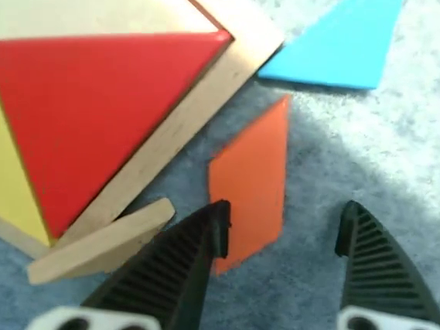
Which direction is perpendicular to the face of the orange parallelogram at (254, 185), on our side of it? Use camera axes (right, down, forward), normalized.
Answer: (-0.13, 0.48, -0.87)
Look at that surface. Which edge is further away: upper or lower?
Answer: Lower.
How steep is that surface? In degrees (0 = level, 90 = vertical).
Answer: 2 deg.
